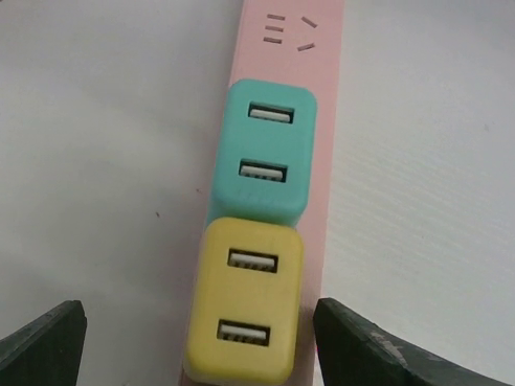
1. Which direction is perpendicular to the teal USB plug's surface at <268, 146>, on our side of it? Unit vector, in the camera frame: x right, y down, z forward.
[0.15, -0.42, -0.89]
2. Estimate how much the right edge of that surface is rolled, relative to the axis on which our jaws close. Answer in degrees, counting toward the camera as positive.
-3
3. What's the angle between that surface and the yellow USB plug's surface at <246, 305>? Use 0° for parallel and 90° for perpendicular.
0 deg
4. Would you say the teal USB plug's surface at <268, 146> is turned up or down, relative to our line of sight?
Up
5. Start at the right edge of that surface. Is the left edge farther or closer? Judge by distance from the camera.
Closer
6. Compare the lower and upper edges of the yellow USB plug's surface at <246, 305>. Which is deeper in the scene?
The upper edge
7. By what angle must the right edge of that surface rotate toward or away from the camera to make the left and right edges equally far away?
Turn it 8 deg toward the camera
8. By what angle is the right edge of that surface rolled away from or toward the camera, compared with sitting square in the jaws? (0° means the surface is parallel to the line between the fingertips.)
3 deg away from the camera
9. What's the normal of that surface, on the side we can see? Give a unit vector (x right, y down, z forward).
[0.15, -0.43, -0.89]
